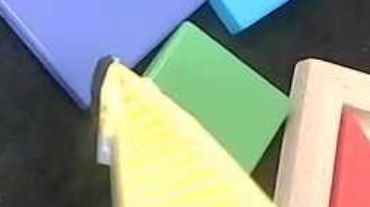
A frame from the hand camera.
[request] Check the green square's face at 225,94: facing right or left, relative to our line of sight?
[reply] right
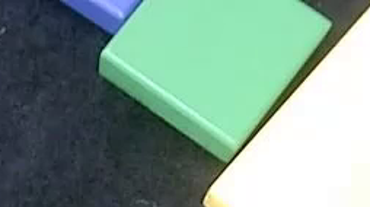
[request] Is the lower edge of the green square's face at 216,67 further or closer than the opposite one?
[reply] closer
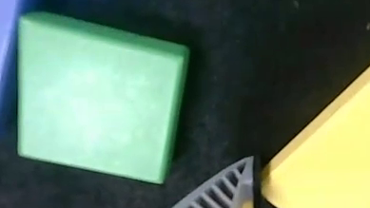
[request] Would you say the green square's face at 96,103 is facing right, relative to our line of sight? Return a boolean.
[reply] false
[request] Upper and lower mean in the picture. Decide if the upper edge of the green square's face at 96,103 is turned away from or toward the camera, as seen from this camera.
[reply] toward the camera
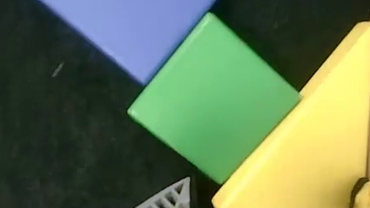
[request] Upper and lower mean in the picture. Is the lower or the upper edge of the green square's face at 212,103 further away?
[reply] the lower edge
